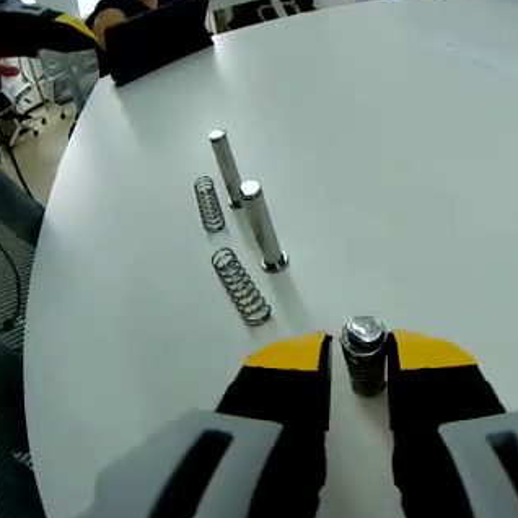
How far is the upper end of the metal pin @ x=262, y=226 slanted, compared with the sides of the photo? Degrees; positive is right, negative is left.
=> -18
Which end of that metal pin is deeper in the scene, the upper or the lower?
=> Lower.
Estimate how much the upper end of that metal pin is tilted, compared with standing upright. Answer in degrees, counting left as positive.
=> -1
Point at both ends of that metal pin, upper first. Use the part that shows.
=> x=248, y=180 and x=278, y=271
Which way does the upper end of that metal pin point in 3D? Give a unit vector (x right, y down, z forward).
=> x=-0.24, y=-0.62, z=-0.74
